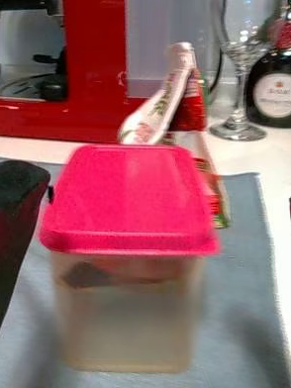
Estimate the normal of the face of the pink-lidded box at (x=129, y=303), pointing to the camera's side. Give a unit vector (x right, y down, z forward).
[-0.09, 0.50, -0.86]

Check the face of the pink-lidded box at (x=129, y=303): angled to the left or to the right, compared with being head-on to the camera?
to the left

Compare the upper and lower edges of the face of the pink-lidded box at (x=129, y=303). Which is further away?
the lower edge

